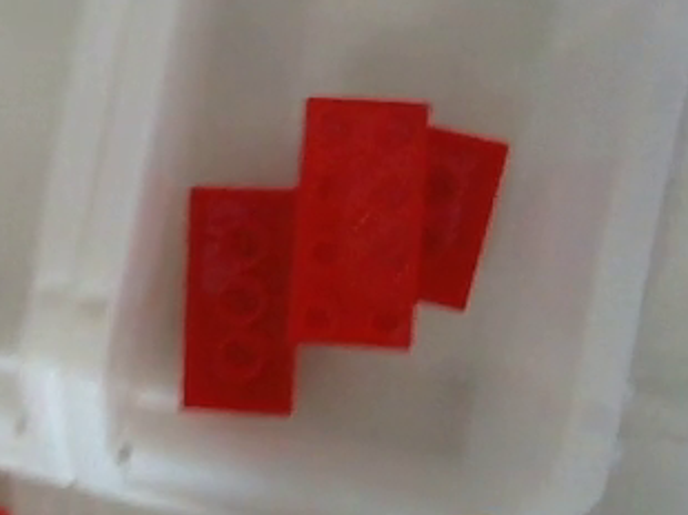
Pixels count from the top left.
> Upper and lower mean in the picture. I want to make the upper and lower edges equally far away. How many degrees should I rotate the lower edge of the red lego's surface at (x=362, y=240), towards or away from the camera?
turn it away from the camera by 3 degrees
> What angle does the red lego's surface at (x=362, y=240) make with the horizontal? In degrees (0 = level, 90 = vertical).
12 degrees
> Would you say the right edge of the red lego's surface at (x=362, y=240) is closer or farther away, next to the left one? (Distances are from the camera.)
farther away
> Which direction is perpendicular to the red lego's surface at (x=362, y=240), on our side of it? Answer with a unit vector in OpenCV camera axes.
x=0.27, y=-0.03, z=-0.96
